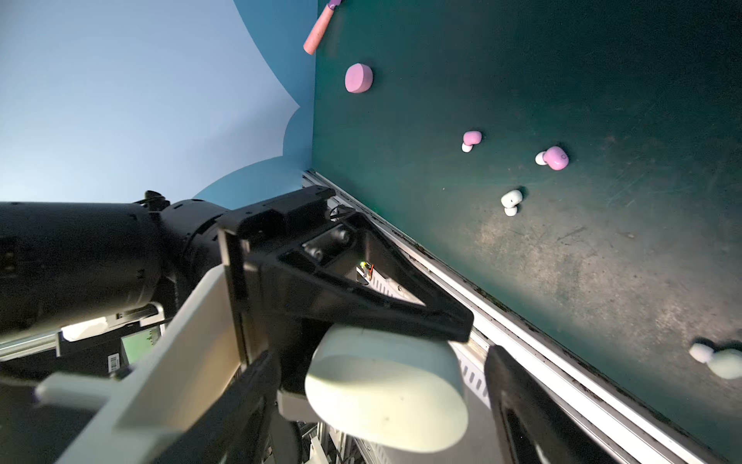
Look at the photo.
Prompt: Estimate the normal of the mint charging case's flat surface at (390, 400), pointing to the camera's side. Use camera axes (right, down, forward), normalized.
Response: x=-0.24, y=0.31, z=-0.92

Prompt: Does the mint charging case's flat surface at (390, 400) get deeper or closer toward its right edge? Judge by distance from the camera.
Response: closer

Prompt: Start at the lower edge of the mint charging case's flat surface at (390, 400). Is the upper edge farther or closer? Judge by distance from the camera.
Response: closer

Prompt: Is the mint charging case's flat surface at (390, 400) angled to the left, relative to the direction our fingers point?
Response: yes

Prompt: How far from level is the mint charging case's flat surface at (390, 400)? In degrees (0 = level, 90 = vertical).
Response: 39°

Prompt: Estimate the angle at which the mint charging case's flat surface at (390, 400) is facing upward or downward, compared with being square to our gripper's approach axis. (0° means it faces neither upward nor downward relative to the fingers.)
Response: upward by 12°

